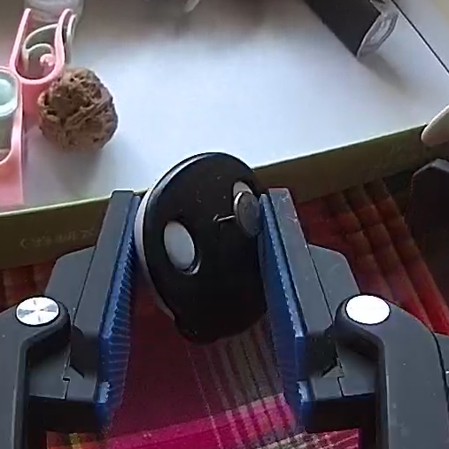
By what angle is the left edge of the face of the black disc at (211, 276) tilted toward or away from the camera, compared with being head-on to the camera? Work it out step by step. Normal (right, down, forward): (0.48, 0.00, -0.88)
Result: toward by 27°
